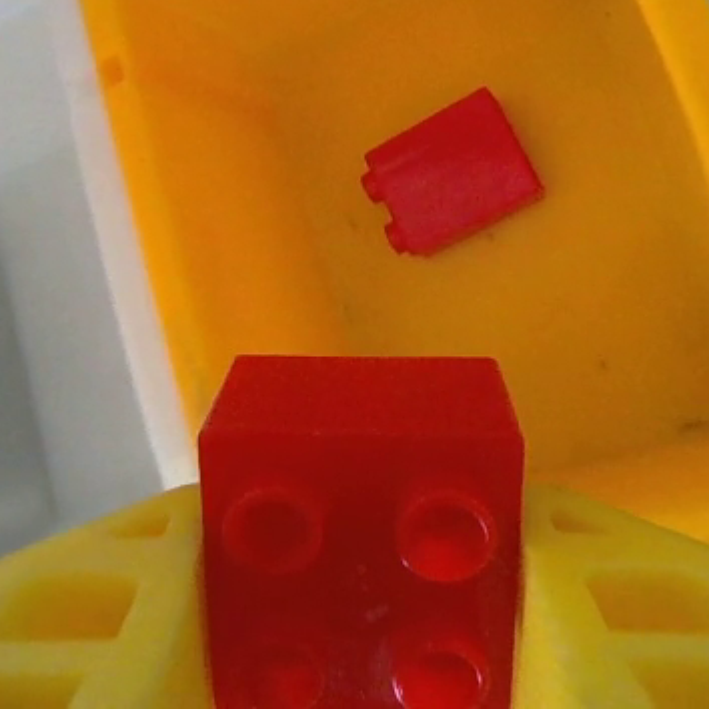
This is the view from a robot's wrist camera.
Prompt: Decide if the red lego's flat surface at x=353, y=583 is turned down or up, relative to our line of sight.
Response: down

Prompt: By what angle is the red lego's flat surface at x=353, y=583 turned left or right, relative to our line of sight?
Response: 2° left

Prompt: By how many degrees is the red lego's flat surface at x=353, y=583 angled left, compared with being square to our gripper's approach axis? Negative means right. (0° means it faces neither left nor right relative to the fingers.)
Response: 2

